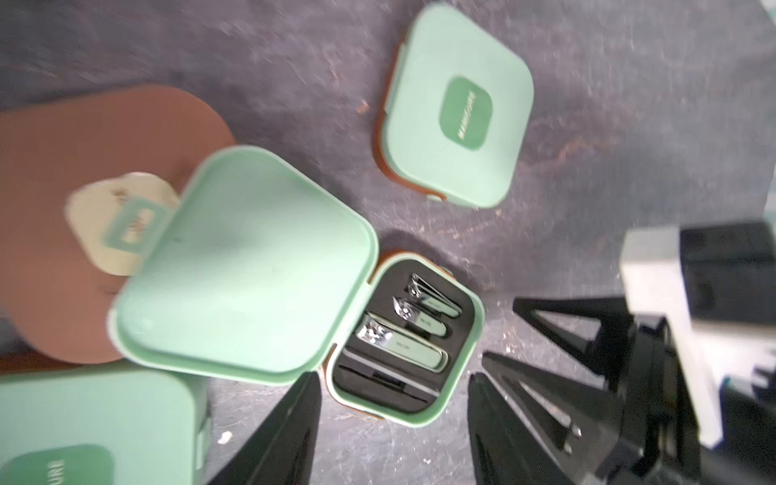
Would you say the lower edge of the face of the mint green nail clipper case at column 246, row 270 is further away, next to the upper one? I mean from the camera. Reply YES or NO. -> YES
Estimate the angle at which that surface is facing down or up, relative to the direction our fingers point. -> up by 15°
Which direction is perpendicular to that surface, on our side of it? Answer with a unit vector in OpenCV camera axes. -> x=0.47, y=0.20, z=-0.86
